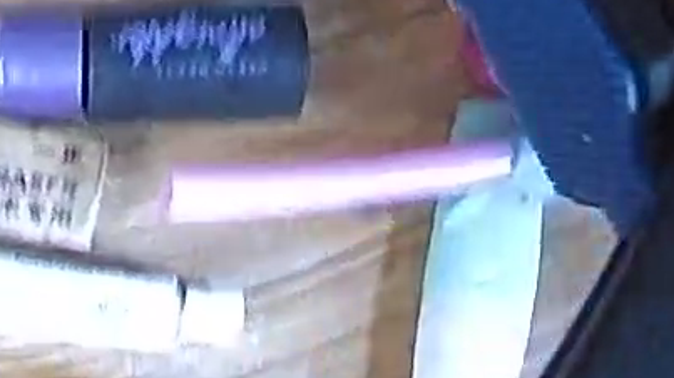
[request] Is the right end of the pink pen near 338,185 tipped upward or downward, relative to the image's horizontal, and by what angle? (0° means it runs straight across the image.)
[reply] 6° up
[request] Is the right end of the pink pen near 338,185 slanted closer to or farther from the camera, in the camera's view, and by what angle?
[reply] 28° farther
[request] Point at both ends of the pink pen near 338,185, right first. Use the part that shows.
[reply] 516,158 and 158,198
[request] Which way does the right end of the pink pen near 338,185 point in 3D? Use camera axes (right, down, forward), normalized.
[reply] [0.89, -0.06, 0.46]
